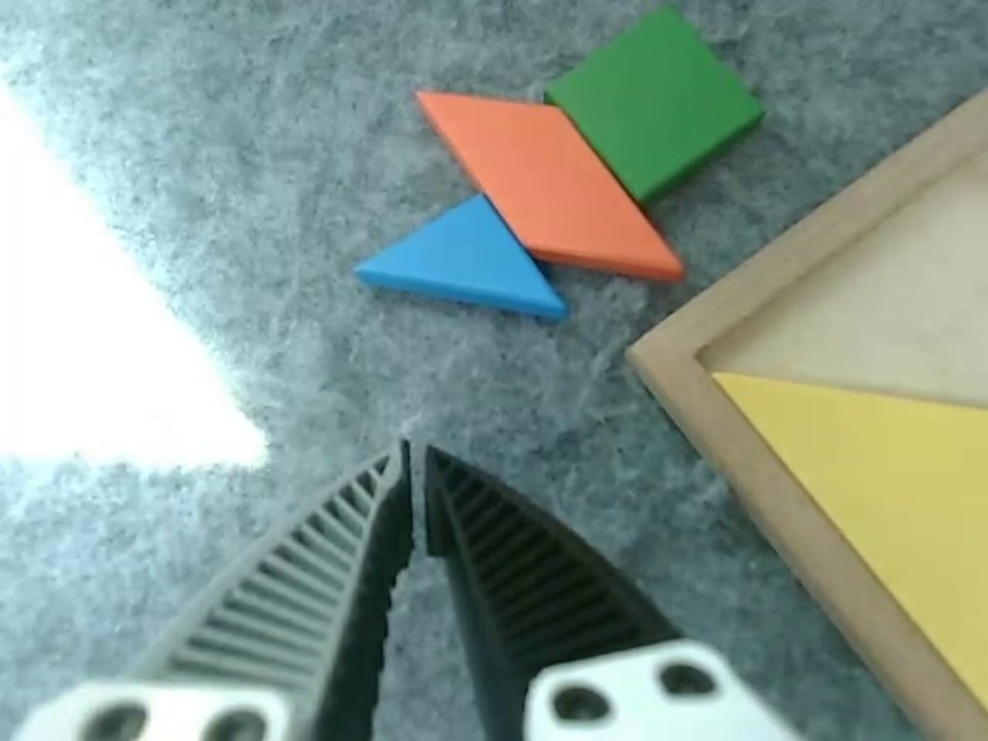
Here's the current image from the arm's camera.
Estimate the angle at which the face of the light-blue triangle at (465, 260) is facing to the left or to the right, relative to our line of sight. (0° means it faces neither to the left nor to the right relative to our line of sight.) 0 deg
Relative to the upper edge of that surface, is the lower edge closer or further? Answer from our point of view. closer
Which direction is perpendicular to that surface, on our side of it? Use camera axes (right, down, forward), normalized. [0.03, -0.24, -0.97]
